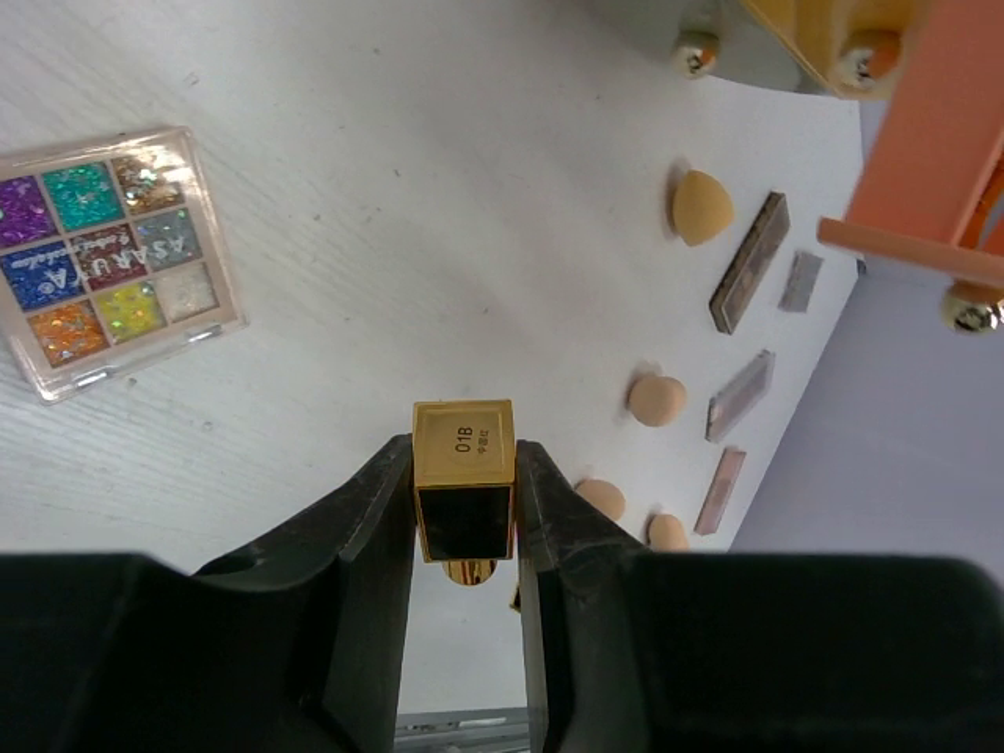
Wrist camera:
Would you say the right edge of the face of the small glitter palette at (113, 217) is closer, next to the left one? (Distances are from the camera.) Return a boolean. False
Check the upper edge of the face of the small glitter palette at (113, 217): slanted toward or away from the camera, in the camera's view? Toward.
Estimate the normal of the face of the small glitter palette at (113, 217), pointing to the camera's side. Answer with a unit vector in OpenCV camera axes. (0.74, 0.33, -0.58)
